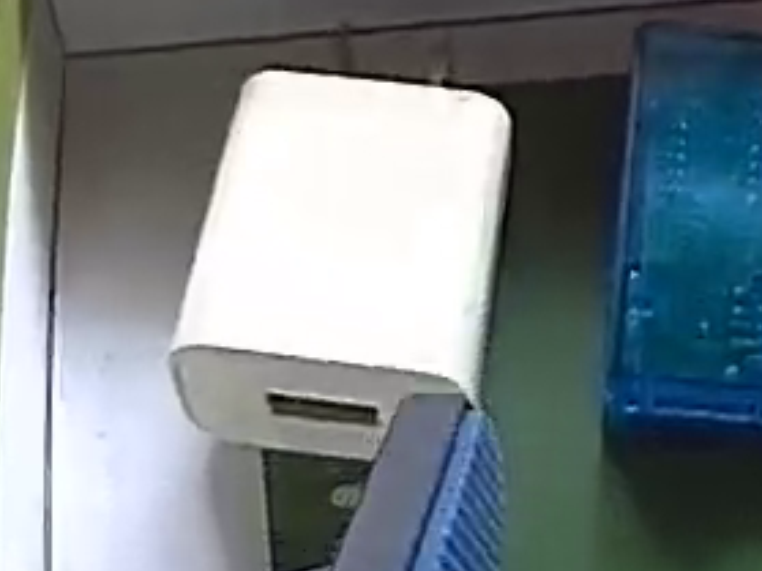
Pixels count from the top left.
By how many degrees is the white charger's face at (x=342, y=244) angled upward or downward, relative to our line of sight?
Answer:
Upward by 37°
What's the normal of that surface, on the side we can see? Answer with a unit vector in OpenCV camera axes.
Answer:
x=-0.05, y=-0.58, z=-0.81
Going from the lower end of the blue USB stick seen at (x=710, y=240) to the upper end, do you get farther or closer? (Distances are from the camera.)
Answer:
Farther
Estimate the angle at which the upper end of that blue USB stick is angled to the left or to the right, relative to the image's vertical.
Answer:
To the right by 4°
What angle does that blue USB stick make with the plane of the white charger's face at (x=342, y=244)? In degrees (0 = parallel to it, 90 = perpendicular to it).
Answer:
5°
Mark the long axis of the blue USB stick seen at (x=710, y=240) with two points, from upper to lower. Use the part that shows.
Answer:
(x=724, y=29) and (x=697, y=452)
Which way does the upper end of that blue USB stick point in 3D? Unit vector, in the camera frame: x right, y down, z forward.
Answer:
x=0.17, y=-0.86, z=0.49
